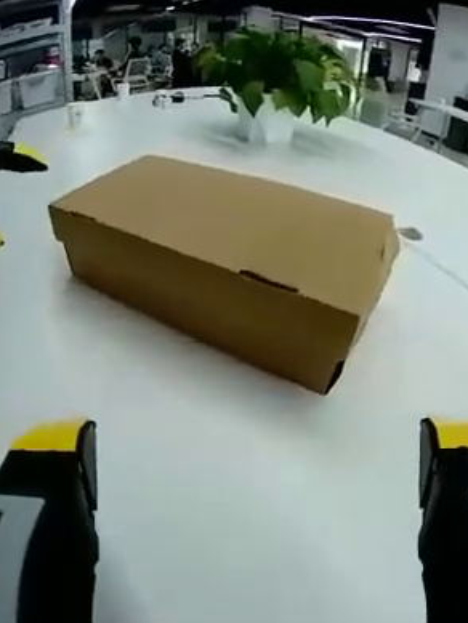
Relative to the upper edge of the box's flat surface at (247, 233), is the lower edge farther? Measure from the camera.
no

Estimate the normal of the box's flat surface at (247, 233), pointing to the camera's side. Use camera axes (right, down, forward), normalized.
(0.01, -0.72, -0.70)

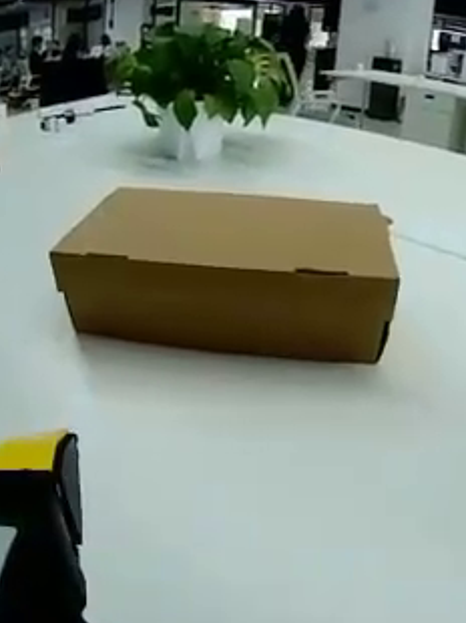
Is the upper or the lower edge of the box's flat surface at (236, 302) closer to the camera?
the upper edge

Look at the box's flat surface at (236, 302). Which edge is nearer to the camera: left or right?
the right edge

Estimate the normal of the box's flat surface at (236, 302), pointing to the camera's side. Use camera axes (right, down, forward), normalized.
(-0.18, 0.62, -0.76)

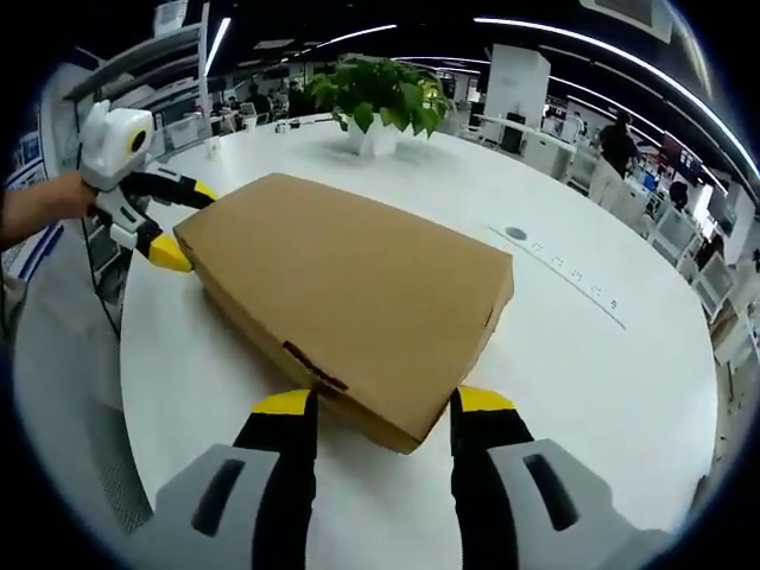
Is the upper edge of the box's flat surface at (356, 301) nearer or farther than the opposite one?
farther

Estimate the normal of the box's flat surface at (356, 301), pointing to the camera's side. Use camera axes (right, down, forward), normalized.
(0.02, -0.70, -0.72)

